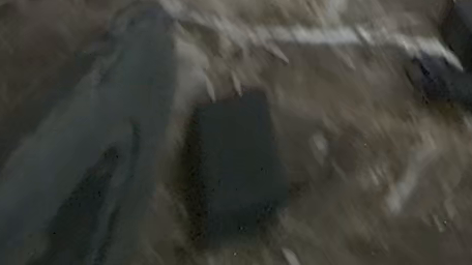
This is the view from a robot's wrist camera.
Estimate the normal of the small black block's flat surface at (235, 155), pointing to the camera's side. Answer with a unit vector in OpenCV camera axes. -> (0.16, -0.51, -0.85)
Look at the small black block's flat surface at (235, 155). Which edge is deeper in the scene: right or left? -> The right edge
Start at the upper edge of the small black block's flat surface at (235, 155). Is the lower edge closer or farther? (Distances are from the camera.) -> Closer
